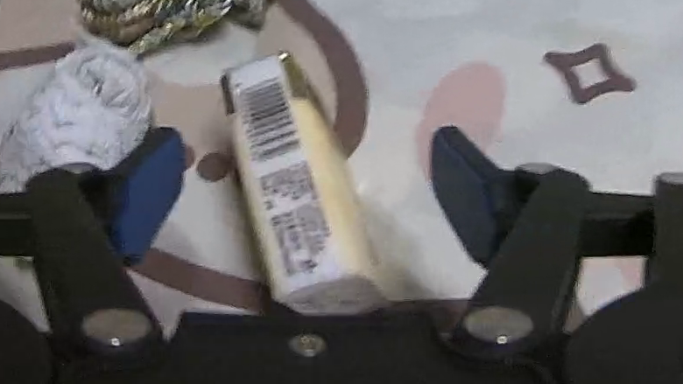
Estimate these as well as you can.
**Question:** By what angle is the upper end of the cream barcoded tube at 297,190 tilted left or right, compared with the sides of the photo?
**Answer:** left by 17 deg

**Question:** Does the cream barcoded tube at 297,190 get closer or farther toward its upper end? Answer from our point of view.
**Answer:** farther

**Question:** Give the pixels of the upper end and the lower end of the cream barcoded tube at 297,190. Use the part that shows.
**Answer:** 258,60 and 339,319

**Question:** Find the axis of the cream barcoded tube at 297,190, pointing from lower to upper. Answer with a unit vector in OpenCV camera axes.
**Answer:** (-0.30, -0.88, 0.37)

